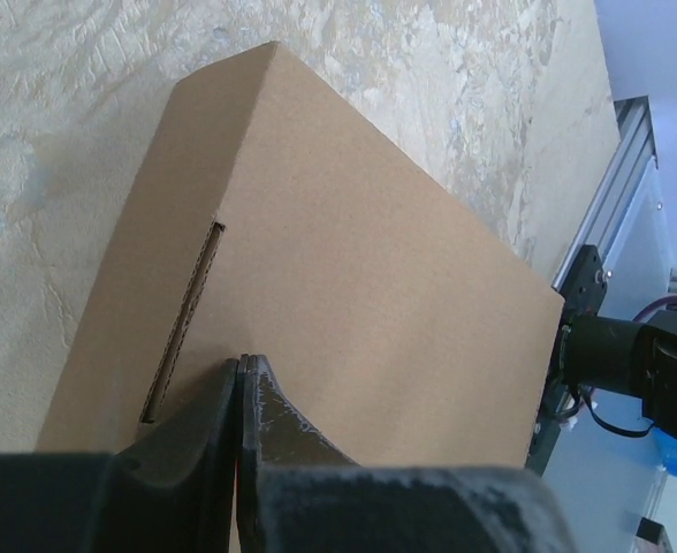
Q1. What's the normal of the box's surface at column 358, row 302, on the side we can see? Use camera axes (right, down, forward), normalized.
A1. (0.71, 0.08, -0.70)

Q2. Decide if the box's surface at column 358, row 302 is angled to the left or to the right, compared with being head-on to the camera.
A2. right

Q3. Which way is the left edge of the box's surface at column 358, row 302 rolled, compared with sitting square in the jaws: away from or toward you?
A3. toward

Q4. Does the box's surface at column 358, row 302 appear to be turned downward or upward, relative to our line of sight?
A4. down

